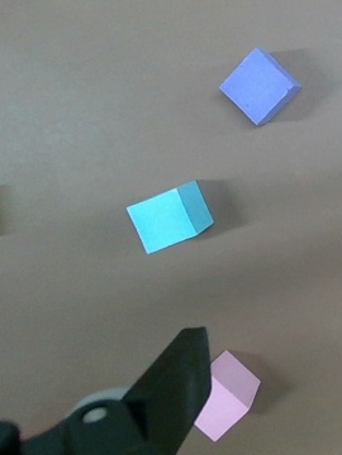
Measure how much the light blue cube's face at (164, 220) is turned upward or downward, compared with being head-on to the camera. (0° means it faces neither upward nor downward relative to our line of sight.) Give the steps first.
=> Normal (right, down, forward): x=-0.43, y=0.23, z=-0.87
Result: down by 14°
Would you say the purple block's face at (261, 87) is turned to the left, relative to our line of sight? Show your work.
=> Normal (right, down, forward): x=-0.43, y=0.24, z=-0.87
Result: yes
